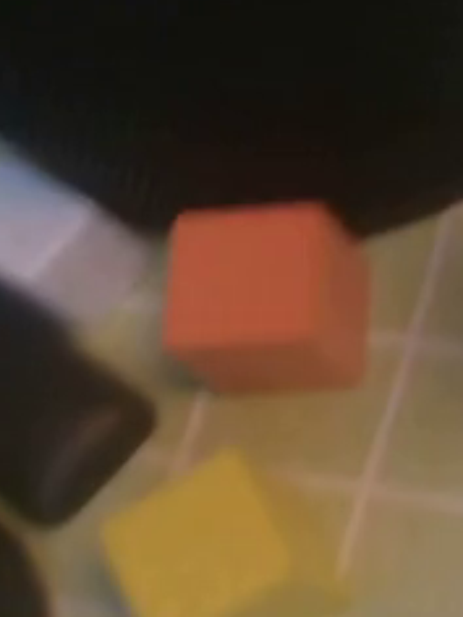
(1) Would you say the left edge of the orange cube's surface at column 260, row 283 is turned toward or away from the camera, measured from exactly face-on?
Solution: away
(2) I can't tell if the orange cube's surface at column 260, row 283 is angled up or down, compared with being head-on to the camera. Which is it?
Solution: up
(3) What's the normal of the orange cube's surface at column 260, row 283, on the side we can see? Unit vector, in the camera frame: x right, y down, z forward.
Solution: (-0.35, -0.37, -0.86)
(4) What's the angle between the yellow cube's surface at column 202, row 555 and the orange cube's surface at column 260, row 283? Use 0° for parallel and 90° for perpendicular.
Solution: 3°
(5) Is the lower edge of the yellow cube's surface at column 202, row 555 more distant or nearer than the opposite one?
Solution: nearer
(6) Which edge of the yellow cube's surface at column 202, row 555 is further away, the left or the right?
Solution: left
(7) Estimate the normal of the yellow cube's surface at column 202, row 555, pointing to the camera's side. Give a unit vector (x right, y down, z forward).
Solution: (-0.40, -0.34, -0.85)
